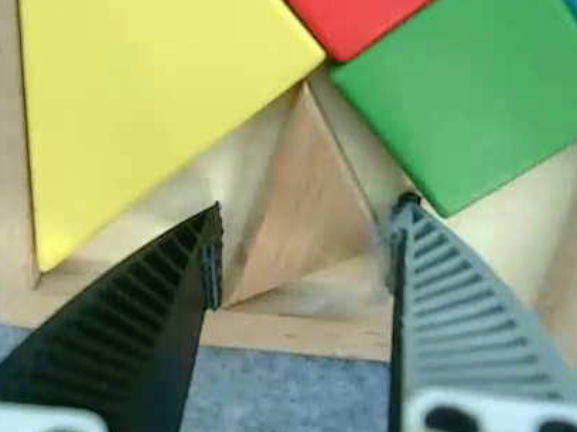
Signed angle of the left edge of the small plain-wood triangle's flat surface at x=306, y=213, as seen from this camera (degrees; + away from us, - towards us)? -3
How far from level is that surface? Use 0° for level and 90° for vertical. 5 degrees
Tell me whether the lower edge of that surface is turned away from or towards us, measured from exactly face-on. away from us
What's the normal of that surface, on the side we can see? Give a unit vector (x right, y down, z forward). [0.02, 0.49, -0.87]
